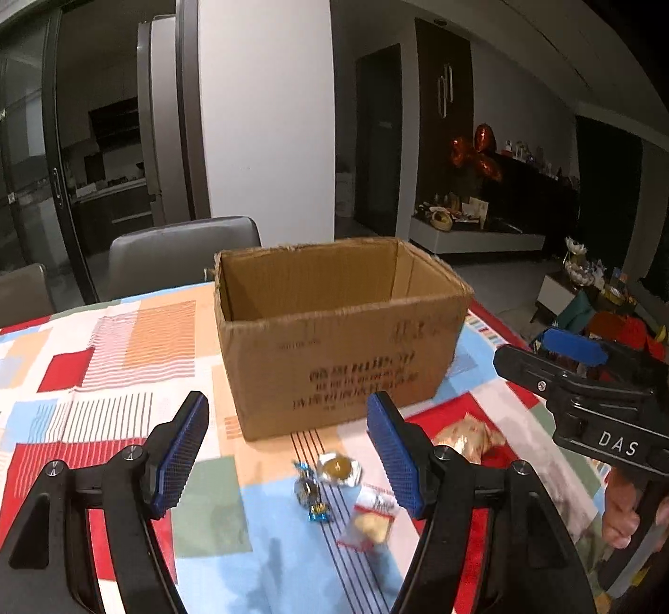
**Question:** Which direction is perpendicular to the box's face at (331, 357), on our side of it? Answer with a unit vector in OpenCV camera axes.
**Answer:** (0.32, 0.53, -0.79)

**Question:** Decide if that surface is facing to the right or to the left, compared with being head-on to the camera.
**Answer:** Right

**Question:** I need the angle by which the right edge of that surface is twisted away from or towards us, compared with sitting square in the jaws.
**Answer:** Away by 11 deg

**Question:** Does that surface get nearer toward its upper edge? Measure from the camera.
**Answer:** Yes

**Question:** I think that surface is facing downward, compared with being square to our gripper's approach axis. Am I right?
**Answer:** Yes

